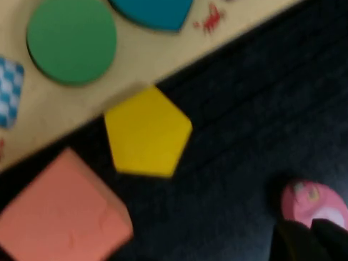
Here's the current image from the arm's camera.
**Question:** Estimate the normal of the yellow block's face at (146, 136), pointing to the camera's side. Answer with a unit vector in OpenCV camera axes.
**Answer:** (0.11, -0.06, -0.99)

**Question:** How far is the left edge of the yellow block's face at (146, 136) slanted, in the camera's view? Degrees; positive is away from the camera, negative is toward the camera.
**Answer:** -3

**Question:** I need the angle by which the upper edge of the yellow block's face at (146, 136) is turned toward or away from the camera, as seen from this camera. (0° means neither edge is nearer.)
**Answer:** away from the camera by 3 deg

